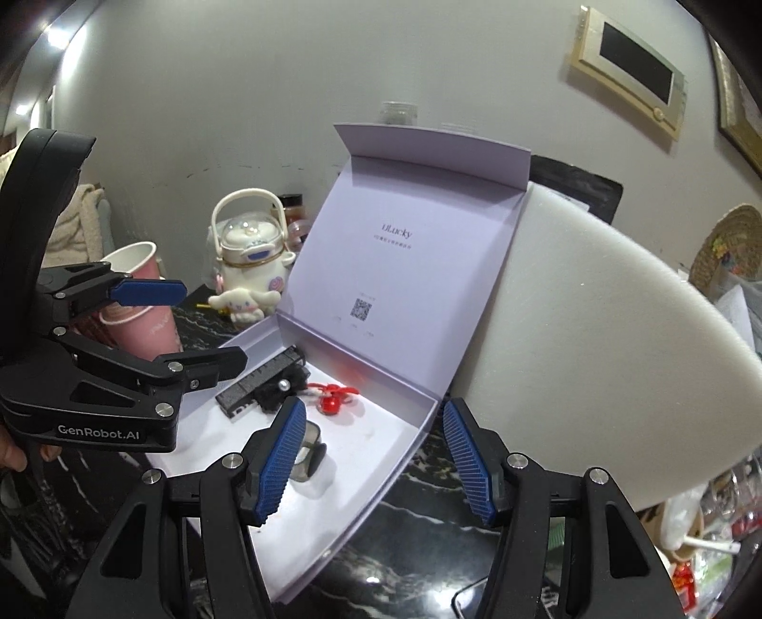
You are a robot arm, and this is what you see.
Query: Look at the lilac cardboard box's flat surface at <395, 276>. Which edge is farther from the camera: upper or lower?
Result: upper
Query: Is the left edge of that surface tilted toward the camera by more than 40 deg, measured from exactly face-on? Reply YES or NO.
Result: NO
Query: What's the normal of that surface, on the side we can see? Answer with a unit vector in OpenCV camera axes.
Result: [-0.38, -0.17, -0.91]
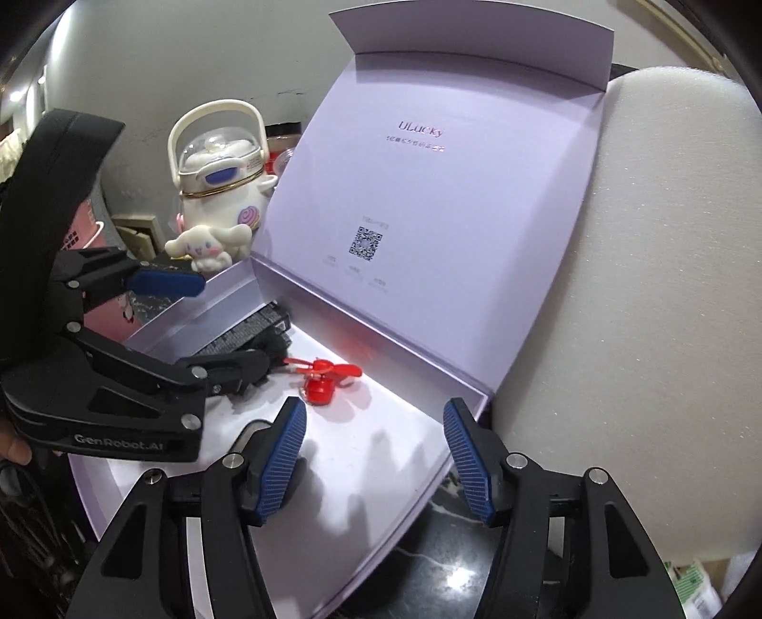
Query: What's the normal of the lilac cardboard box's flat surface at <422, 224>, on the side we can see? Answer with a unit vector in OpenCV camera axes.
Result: [-0.44, -0.04, -0.90]
